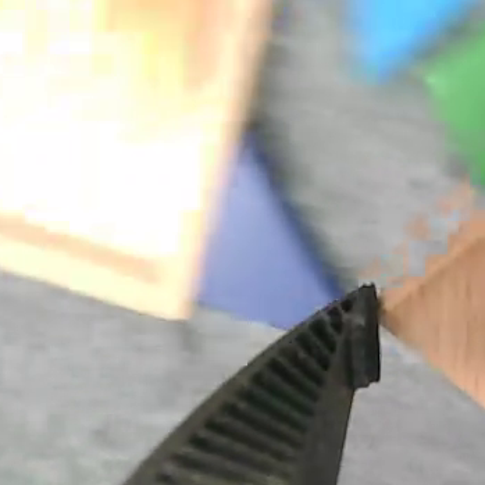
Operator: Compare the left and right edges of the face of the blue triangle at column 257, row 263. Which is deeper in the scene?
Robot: The left edge.
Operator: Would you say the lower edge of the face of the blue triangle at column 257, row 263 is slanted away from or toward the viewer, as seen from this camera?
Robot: Away from the viewer.
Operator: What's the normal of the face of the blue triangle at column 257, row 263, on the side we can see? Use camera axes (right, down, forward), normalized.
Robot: (-0.22, 0.39, -0.89)
